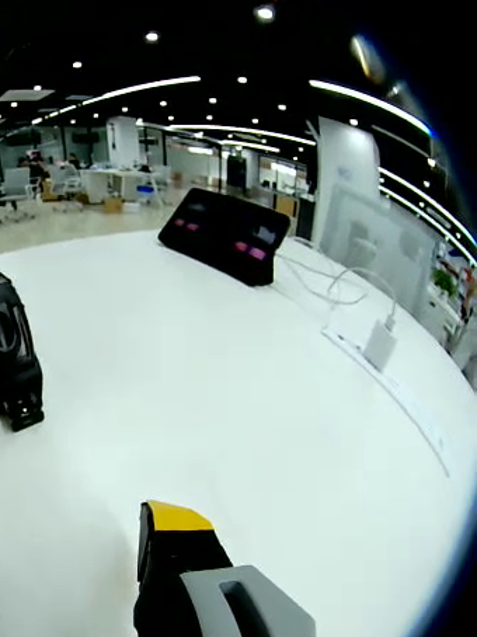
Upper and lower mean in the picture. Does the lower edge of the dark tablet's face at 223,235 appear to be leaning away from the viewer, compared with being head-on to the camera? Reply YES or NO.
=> NO
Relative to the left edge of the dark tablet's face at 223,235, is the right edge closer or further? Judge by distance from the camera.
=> closer
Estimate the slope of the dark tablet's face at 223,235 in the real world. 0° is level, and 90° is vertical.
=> 52°
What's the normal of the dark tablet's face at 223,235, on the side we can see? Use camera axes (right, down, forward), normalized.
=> x=-0.28, y=-0.34, z=-0.90
